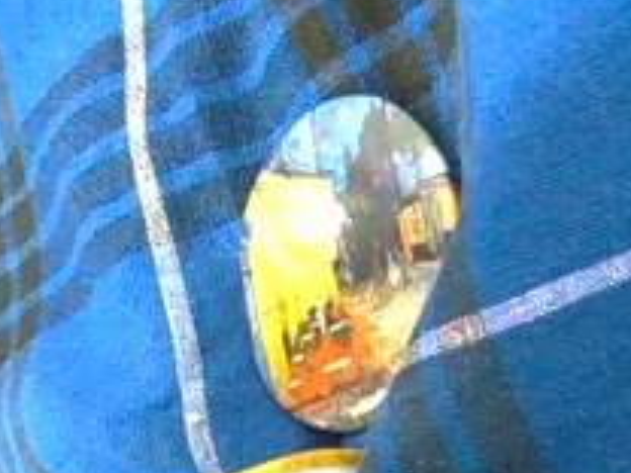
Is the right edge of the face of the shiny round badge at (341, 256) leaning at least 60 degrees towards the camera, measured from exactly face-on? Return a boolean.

False

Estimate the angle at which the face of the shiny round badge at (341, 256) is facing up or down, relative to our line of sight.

9 degrees up

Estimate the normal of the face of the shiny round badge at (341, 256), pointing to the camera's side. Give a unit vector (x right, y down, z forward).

x=-0.66, y=-0.14, z=-0.74

